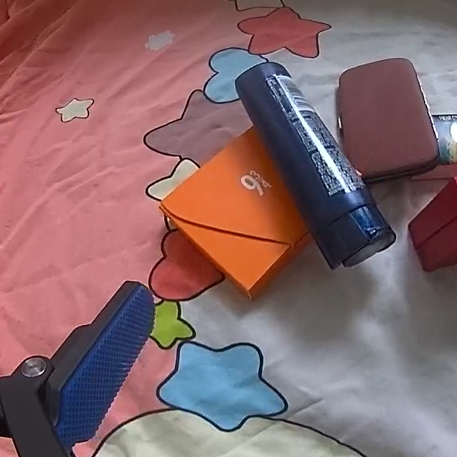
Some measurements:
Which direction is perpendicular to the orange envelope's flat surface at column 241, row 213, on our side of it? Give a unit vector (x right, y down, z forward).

(-0.11, -0.39, -0.91)

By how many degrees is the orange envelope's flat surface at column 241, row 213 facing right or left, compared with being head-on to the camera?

left by 5°

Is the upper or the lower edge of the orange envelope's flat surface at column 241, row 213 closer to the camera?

the lower edge

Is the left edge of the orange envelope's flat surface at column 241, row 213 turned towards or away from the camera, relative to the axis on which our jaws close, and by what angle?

towards the camera by 3°

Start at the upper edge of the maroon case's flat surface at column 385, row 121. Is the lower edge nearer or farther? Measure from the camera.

nearer

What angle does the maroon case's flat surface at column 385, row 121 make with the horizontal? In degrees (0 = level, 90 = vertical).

22°

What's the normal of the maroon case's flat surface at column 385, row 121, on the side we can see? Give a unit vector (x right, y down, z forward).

(-0.48, -0.41, -0.77)

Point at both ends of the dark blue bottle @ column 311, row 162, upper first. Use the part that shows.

column 258, row 64 and column 365, row 260

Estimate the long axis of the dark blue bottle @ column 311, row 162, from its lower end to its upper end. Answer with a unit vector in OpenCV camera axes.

(-0.34, -0.86, 0.39)

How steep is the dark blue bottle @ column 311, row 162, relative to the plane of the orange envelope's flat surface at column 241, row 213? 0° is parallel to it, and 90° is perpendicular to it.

1°

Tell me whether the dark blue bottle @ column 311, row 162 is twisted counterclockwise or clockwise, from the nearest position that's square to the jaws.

counterclockwise

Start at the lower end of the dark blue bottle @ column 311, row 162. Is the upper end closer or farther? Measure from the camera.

farther

